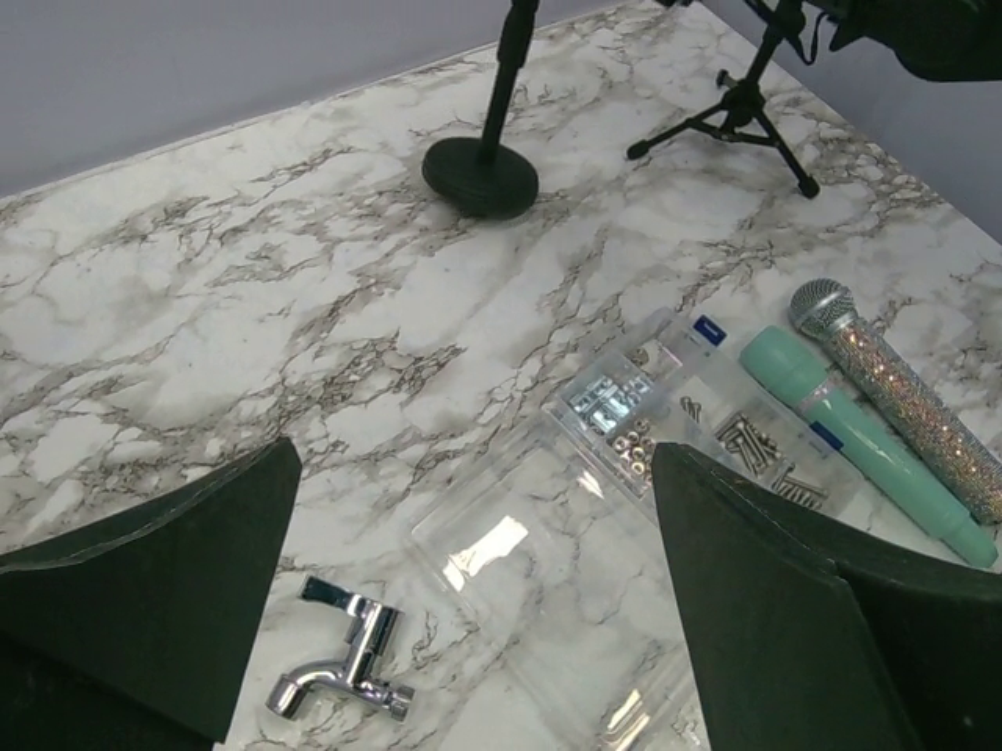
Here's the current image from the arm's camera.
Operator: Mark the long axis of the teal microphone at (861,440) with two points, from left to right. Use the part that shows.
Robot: (753,339) and (994,562)
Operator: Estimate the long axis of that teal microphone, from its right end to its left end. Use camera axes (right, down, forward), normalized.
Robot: (-0.66, -0.71, 0.25)
